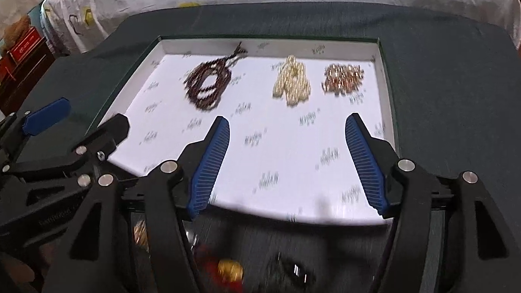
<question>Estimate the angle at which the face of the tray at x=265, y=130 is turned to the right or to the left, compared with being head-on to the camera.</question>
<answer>left by 12°</answer>
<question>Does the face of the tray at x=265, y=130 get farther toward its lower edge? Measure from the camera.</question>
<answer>no</answer>
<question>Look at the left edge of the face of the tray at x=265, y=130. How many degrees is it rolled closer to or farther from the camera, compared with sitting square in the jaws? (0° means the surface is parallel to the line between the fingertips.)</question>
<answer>farther by 6°</answer>
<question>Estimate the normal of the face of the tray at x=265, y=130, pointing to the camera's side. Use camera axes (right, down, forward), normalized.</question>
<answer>[-0.19, -0.46, -0.87]</answer>
